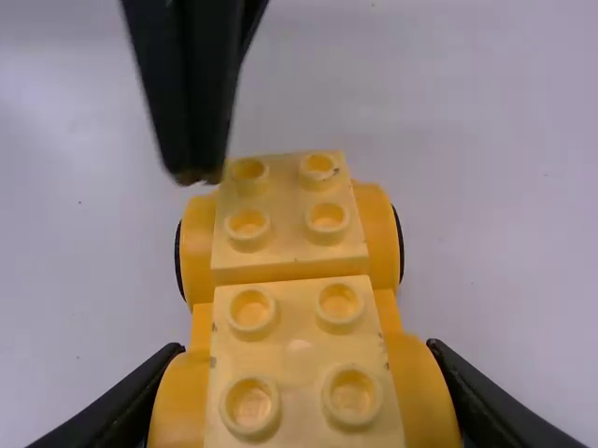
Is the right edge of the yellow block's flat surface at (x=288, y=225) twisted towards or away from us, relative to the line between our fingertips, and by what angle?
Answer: 0°
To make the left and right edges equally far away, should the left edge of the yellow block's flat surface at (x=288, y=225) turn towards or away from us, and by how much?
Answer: turn it towards us by 3°
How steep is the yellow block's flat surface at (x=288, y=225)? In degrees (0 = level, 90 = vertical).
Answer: 3°
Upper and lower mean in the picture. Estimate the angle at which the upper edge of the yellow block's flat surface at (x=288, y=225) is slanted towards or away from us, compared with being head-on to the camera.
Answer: away by 35°
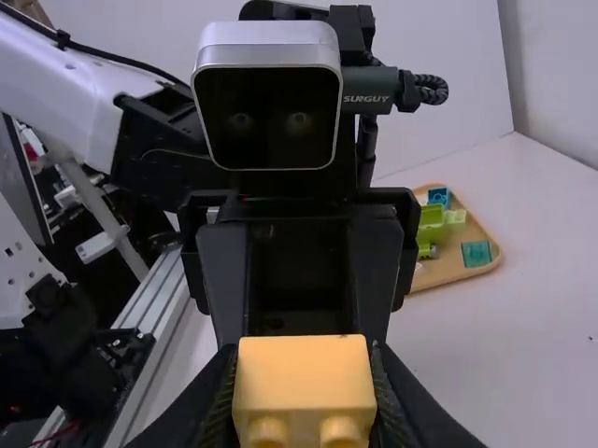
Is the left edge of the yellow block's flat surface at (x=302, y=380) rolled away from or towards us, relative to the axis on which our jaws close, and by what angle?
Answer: away by 1°
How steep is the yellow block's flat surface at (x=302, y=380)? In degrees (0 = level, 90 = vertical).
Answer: 23°
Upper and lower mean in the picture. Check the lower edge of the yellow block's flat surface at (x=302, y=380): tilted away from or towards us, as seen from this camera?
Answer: towards
